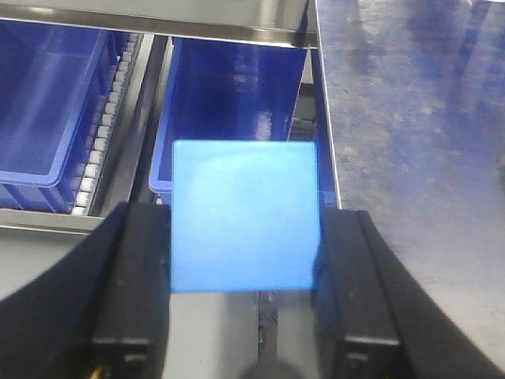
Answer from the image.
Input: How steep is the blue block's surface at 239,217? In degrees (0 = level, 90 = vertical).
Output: 36 degrees
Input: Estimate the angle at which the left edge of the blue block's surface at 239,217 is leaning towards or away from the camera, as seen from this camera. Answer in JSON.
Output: {"direction": "towards", "degrees": 6}
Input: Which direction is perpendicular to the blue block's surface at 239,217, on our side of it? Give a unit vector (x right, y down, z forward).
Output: [0.14, -0.04, -0.99]
